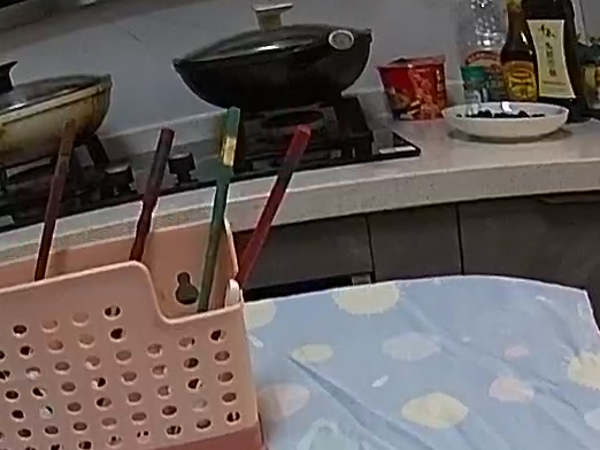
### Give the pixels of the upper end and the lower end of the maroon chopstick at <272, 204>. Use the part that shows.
<306, 124> and <238, 285>

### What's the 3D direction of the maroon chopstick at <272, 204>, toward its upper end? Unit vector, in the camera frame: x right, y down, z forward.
x=0.38, y=-0.83, z=-0.41

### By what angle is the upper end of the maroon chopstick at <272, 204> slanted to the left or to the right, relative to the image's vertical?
To the right by 23°

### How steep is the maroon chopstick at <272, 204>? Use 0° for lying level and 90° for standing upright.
58°

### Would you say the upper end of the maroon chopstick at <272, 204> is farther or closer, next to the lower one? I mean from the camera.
Closer

